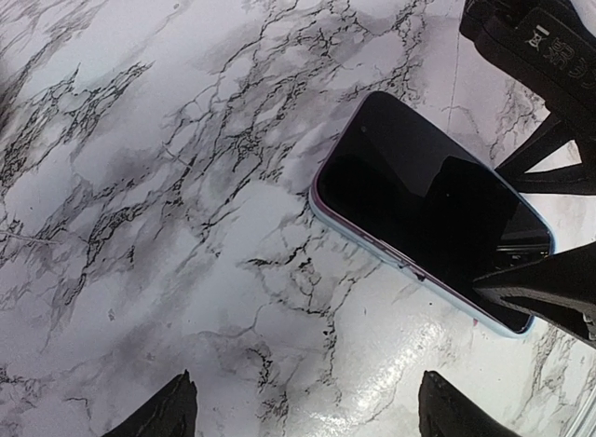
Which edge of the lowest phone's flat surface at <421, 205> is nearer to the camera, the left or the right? The left edge.
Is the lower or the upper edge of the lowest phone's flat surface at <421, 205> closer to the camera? The lower edge.
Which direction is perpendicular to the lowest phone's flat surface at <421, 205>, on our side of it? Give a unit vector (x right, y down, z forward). [0.13, -0.18, -0.97]
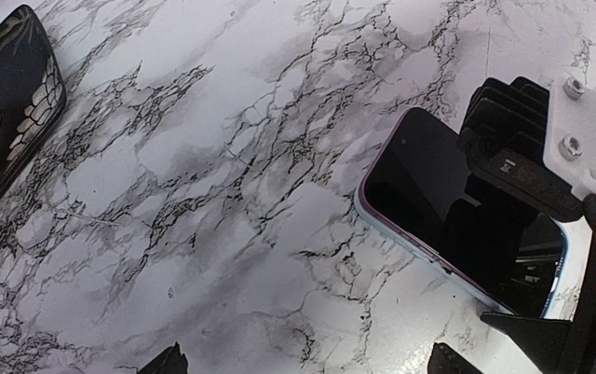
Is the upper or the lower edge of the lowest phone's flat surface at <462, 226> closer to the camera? The lower edge.
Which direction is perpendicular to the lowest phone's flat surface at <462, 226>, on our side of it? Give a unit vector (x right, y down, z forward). [0.06, -0.27, -0.96]
